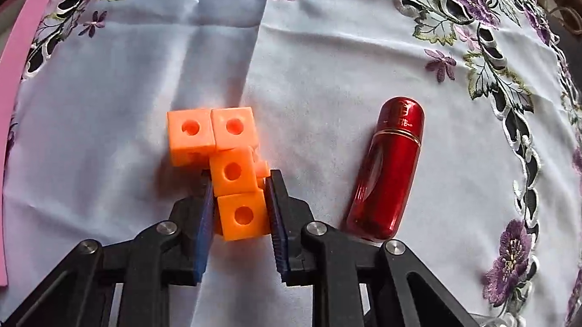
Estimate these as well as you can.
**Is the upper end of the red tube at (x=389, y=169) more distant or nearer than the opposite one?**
more distant

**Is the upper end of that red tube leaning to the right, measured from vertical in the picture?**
yes

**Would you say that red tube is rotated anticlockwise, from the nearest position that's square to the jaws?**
no

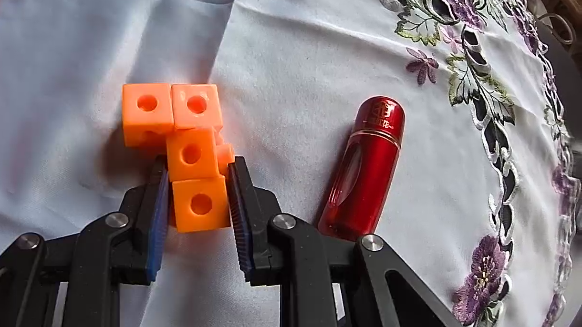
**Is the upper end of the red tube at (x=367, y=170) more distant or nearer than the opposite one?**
more distant

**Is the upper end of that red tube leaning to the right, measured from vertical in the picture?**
yes

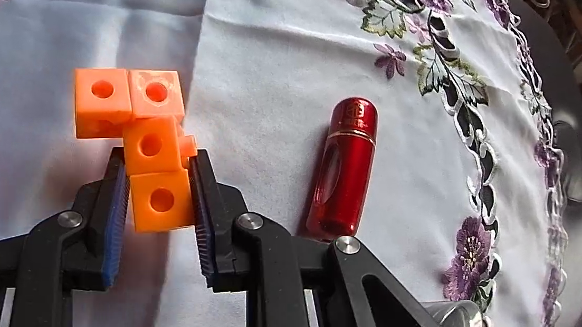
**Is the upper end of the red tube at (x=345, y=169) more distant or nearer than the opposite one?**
more distant

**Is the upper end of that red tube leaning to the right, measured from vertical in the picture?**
yes

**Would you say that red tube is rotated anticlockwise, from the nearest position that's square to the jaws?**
no

